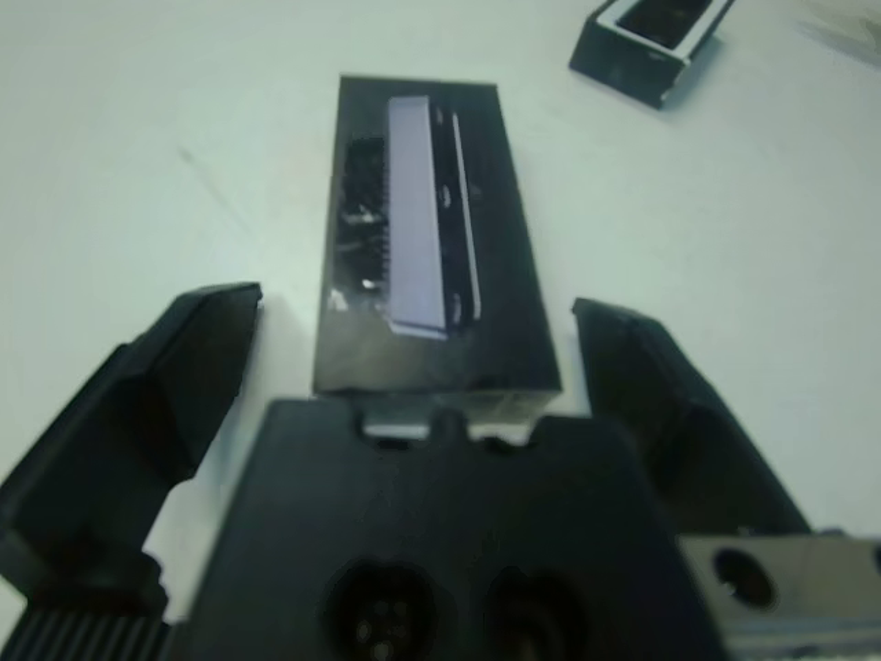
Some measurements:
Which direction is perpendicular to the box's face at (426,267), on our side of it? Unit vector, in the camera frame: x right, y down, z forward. x=0.12, y=-0.46, z=-0.88
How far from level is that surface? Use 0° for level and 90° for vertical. 1 deg
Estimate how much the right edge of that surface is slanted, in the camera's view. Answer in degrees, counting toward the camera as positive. -6
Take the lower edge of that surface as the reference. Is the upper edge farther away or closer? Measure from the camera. farther away
